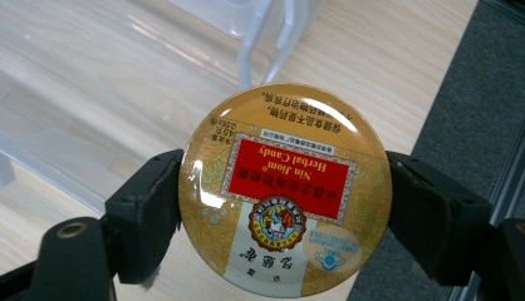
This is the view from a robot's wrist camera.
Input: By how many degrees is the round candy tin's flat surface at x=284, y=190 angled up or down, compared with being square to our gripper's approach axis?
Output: 22 degrees up
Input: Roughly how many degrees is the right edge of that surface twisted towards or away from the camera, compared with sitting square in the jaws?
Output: 1 degree towards the camera
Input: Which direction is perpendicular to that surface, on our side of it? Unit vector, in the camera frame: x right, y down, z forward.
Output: [0.01, -0.08, -1.00]
